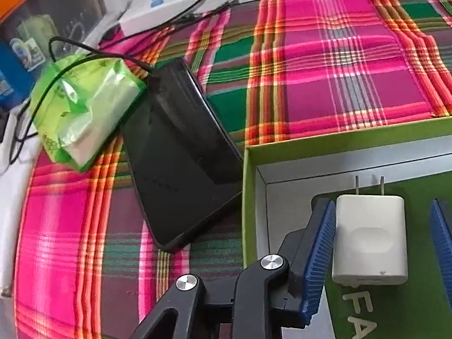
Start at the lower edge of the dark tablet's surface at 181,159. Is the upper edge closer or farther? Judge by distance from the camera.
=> Farther
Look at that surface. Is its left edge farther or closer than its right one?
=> Farther
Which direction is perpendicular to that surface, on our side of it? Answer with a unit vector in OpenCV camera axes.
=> [-0.36, -0.51, -0.79]
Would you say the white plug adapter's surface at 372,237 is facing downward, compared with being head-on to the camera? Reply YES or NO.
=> NO
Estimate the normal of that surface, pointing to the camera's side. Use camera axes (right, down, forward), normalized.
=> [-0.34, -0.52, -0.78]
